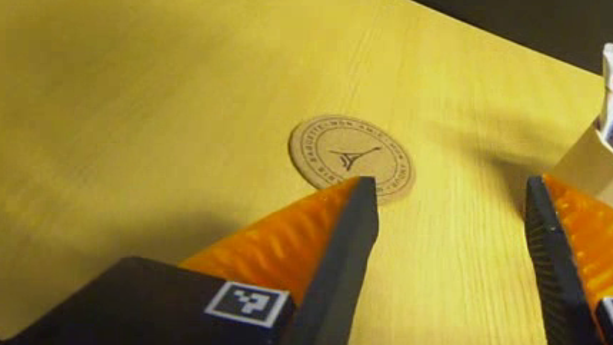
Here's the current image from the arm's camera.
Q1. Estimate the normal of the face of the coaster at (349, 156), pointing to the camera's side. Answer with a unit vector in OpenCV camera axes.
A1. (0.32, -0.62, -0.72)

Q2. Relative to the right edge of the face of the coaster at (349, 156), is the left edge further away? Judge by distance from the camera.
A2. no

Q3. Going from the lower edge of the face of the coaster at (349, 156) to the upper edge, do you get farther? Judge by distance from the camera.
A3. yes

